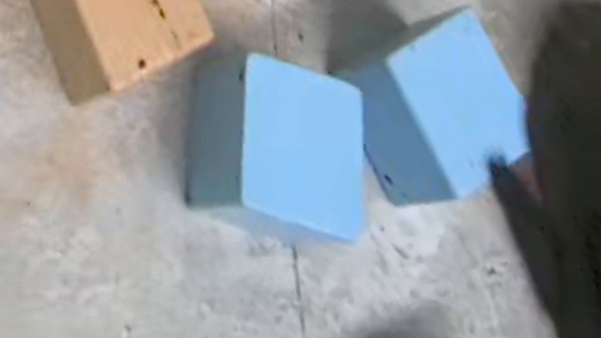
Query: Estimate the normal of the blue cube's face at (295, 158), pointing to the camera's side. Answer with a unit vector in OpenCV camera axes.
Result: x=0.44, y=-0.08, z=-0.89
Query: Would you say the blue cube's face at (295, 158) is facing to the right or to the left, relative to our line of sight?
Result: right
